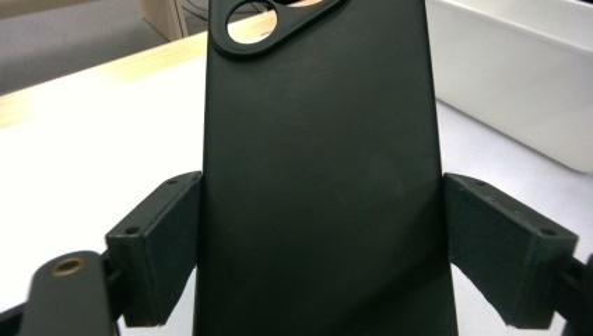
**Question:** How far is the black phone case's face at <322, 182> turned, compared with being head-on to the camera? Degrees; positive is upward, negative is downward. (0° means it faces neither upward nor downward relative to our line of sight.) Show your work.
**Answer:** Normal (right, down, forward): [-0.02, -0.10, -0.99]
Result: 3

